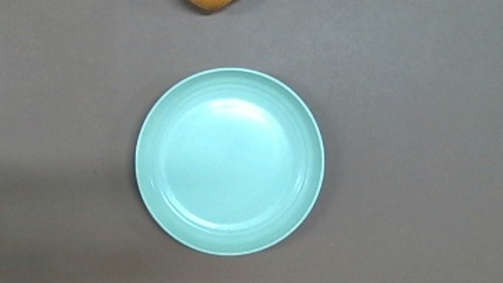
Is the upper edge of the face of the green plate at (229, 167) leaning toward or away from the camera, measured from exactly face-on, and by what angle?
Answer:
toward by 7°
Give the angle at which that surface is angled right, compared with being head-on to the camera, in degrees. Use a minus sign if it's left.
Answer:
2
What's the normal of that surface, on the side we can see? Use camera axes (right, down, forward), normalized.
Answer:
[0.07, 0.08, -0.99]
